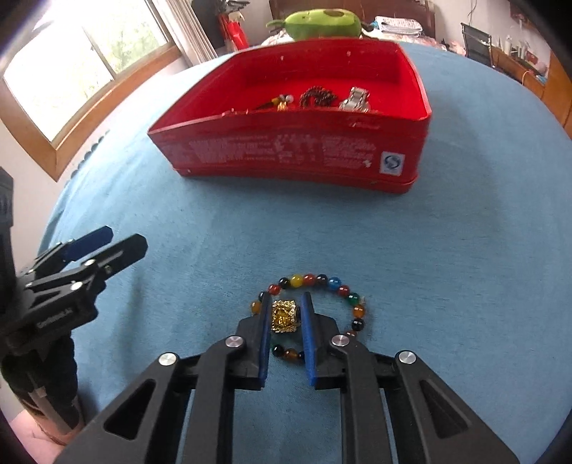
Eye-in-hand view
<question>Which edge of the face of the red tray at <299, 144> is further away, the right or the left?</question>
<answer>the left edge</answer>
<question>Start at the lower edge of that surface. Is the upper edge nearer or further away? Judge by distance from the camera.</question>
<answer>nearer</answer>
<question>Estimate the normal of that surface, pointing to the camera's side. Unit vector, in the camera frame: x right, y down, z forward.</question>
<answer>x=-0.30, y=0.85, z=-0.43</answer>
